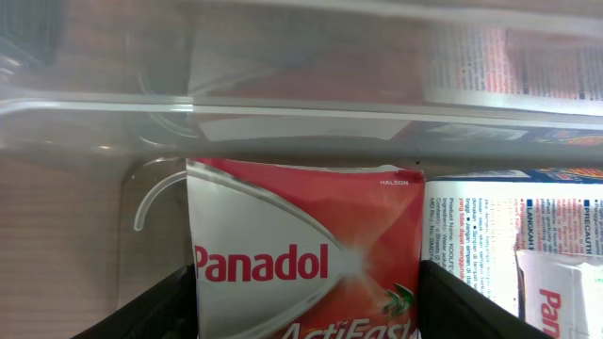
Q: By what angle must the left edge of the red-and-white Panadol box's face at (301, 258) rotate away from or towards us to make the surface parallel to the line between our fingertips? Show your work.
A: Normal (right, down, forward): (0.12, -0.02, -0.99)
Line between the fingertips: (1.00, 0.01, -0.01)
Result: turn it away from us by 7 deg
